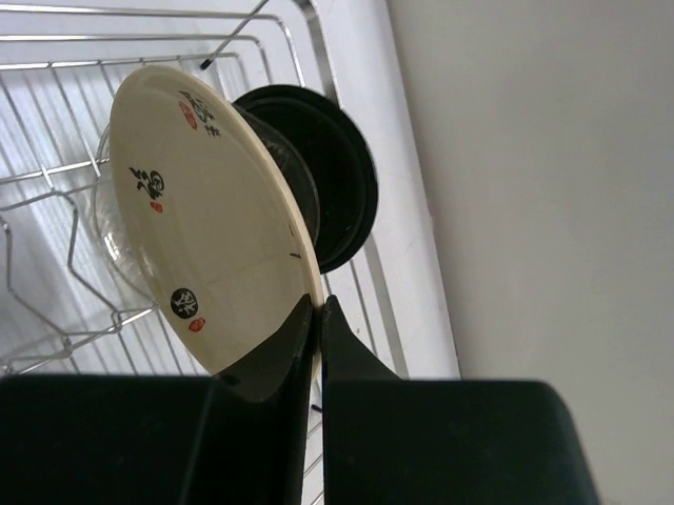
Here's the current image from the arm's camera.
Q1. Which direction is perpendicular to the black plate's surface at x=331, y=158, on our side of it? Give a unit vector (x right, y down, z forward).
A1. [-0.33, 0.30, -0.90]

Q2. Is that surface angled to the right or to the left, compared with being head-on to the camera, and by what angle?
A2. 20° to the left

